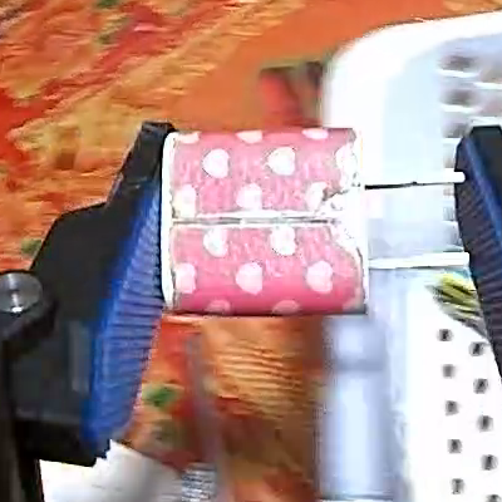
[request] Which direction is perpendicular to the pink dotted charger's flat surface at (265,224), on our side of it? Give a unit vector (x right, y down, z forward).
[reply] x=-0.10, y=-0.12, z=-0.99
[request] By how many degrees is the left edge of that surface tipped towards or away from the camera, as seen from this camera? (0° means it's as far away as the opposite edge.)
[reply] Away by 5 degrees
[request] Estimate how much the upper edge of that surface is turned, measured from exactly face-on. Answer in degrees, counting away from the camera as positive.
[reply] 9
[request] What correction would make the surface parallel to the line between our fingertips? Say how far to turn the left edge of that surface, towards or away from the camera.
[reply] Turn it towards the camera by 2 degrees
